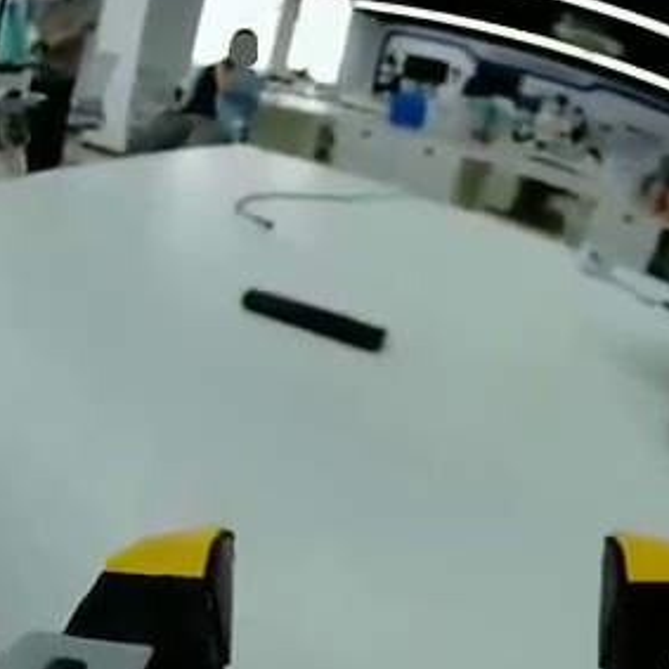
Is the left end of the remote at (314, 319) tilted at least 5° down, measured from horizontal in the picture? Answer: Nope.
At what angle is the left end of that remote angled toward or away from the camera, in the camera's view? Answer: 16° away.
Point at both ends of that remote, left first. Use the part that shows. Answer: (242, 295) and (386, 342)
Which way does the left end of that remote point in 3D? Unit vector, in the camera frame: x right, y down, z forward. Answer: [-0.93, -0.30, 0.22]
